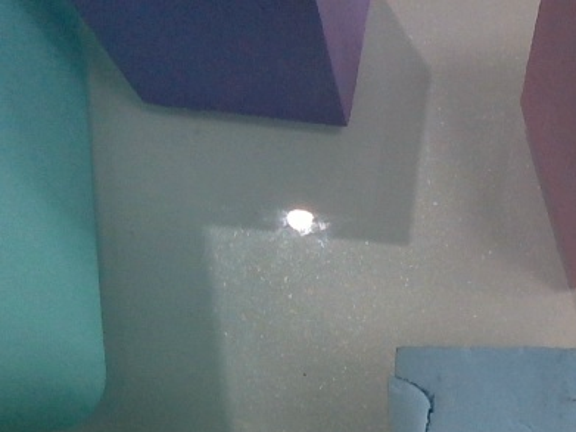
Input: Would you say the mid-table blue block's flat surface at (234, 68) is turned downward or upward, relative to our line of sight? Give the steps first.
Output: Normal (right, down, forward): x=-0.16, y=0.91, z=-0.38
Result: down
